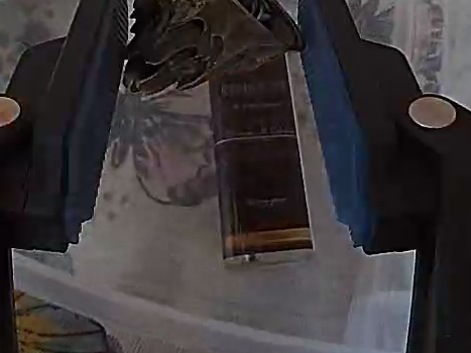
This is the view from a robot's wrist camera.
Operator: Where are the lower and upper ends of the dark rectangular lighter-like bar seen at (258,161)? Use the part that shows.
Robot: (270,258) and (244,62)
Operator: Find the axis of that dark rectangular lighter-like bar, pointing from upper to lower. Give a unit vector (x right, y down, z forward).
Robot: (0.11, 0.95, -0.31)
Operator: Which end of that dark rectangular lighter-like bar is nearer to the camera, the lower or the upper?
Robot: Lower
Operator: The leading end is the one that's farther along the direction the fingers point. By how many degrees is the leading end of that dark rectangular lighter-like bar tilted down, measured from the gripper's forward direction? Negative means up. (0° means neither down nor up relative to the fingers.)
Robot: -26
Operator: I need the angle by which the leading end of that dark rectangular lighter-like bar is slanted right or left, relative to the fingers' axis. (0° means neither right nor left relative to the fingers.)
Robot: Left by 5 degrees
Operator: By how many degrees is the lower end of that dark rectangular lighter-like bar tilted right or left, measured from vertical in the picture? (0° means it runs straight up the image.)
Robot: Right by 8 degrees
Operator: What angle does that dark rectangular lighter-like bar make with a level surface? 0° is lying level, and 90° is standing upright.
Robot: 1 degree
